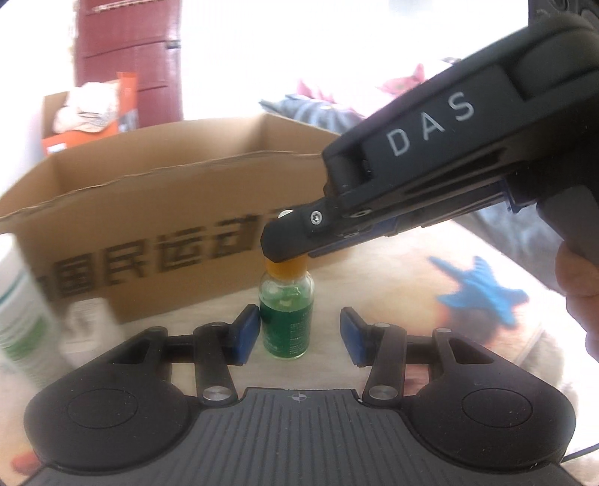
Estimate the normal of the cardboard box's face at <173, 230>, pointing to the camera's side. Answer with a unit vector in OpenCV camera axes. x=0.48, y=0.52, z=-0.71
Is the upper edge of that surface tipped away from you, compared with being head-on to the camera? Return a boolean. false
